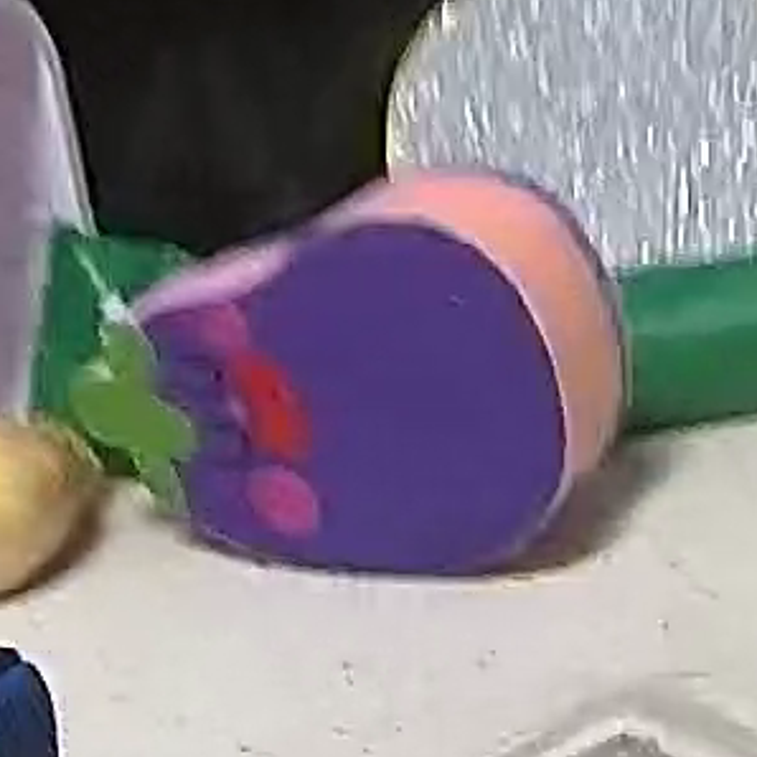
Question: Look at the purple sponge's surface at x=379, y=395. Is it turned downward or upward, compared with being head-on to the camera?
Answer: Down.

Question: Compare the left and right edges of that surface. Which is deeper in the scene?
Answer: Left.

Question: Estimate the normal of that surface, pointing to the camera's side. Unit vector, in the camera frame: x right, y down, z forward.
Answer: x=-0.50, y=0.41, z=-0.77

